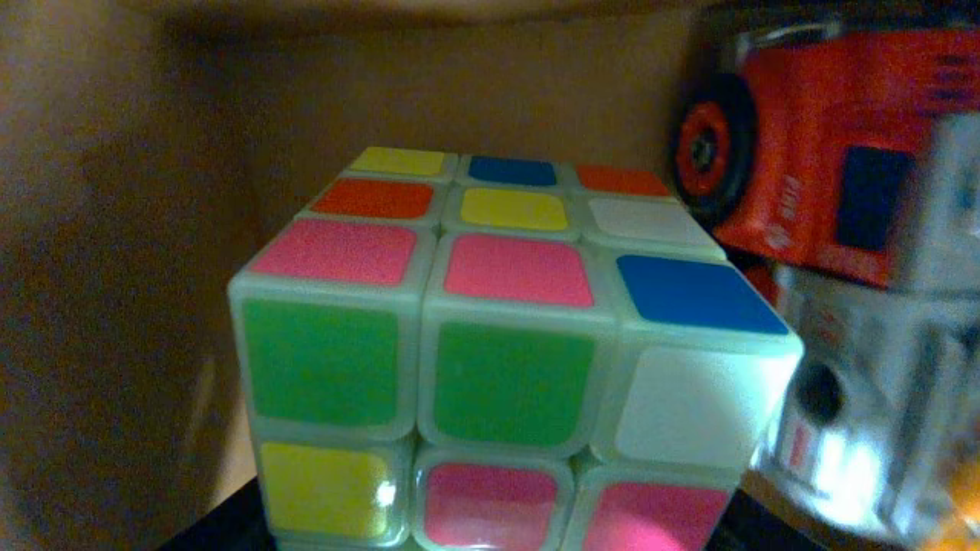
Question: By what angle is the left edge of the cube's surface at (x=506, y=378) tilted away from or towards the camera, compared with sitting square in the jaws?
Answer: Away by 2°.

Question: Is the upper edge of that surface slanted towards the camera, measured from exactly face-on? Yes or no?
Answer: Yes.

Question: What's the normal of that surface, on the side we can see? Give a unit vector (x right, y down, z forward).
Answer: [-0.04, 0.41, -0.91]

